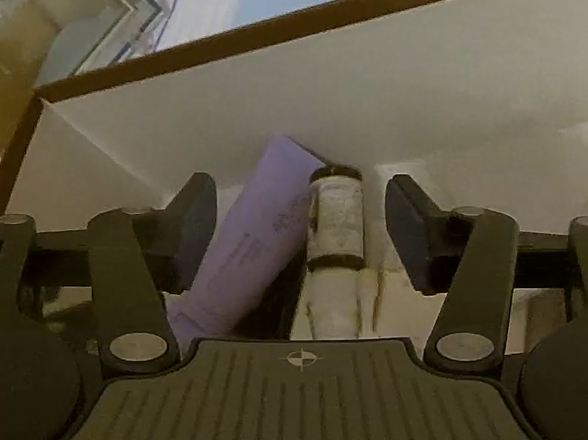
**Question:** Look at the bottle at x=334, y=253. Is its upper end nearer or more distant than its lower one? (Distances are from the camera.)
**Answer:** more distant

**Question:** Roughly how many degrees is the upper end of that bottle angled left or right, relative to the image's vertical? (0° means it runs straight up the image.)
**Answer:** 1 degree right

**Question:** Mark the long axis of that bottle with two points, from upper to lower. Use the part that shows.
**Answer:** x=336, y=166 and x=332, y=339

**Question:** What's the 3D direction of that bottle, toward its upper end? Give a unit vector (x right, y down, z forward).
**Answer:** [0.06, -0.87, 0.48]

